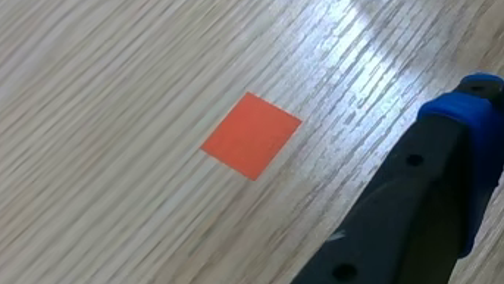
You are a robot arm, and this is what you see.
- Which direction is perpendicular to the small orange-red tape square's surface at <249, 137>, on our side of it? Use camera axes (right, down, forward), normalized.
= (-0.38, -0.37, -0.85)
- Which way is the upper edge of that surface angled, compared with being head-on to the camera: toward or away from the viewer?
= Away from the viewer
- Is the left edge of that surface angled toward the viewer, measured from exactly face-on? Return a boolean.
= False
